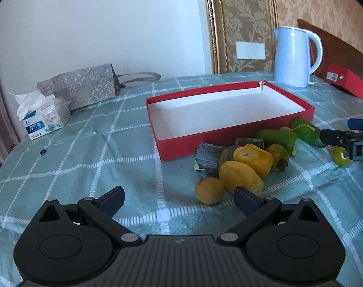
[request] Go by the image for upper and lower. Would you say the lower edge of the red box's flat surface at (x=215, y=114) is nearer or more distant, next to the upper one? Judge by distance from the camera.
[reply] nearer
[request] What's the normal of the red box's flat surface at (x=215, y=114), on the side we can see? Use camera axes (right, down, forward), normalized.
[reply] x=-0.10, y=-0.81, z=-0.58
